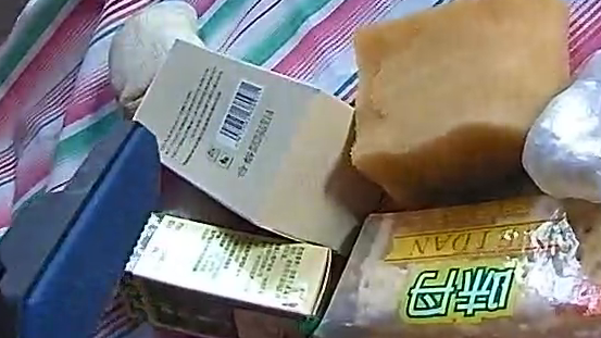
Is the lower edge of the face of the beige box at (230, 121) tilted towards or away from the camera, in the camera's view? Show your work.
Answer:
Normal (right, down, forward): x=-0.64, y=-0.29, z=-0.71
Result: towards
